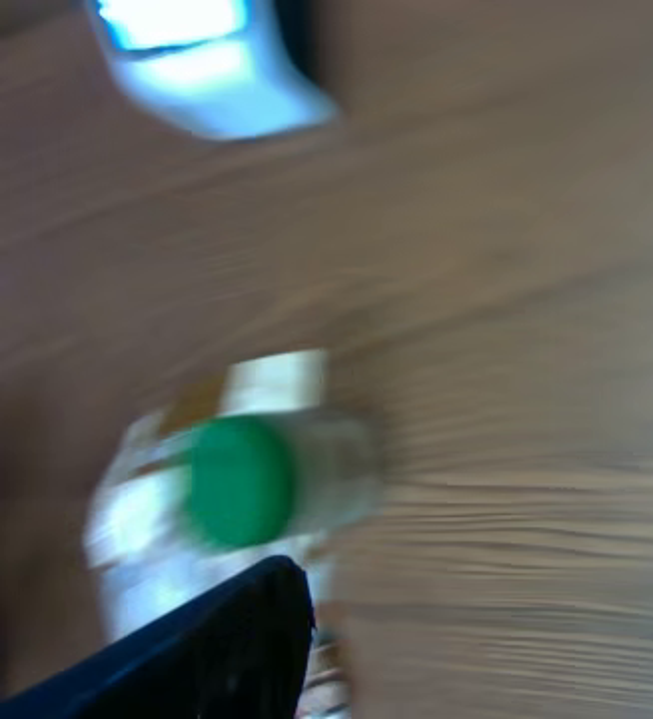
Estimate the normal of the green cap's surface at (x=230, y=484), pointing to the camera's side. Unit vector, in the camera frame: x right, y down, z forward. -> [-0.71, -0.04, -0.70]
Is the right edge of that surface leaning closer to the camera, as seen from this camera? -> Yes.
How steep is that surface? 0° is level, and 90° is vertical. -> 1°.
